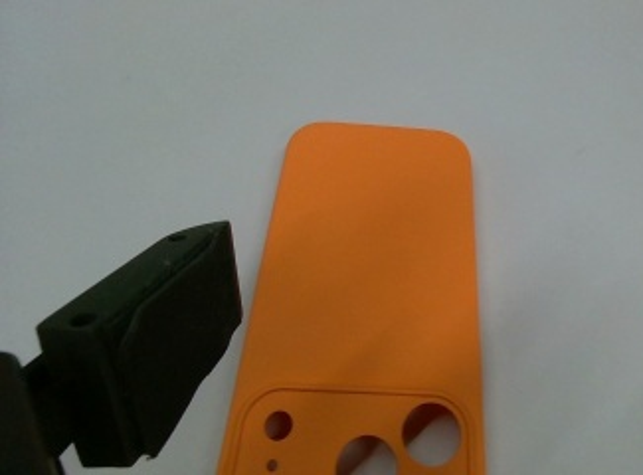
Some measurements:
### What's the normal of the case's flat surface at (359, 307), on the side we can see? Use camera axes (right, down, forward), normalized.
[-0.11, -0.49, -0.87]

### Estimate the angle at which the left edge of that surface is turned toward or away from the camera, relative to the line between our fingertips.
5 degrees toward.

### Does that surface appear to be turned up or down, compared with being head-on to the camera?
Up.

